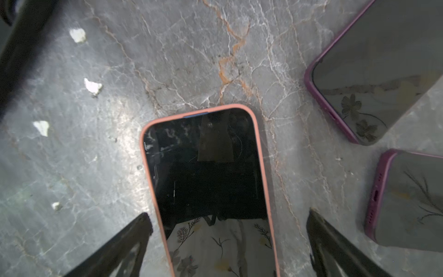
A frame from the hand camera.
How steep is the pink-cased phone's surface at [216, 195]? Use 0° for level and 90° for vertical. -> 3°
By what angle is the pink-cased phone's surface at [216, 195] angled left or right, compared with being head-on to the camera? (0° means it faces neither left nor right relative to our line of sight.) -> Right by 1°
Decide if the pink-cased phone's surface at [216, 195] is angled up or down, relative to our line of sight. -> Down
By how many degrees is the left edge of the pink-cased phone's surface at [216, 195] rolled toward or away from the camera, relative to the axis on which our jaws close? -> Toward the camera by 4°
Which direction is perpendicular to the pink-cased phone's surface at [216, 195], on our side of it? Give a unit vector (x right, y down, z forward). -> [0.04, 0.18, -0.98]
